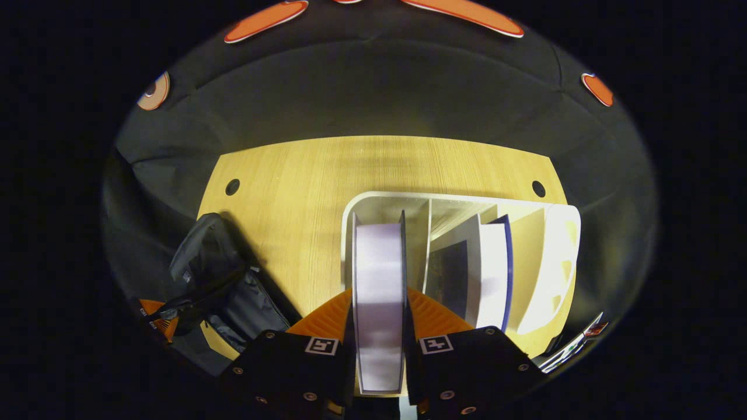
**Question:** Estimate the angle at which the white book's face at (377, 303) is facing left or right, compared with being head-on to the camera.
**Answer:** Left by 3°

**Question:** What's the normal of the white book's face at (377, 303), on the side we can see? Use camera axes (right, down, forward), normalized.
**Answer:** (-0.07, -0.48, -0.88)

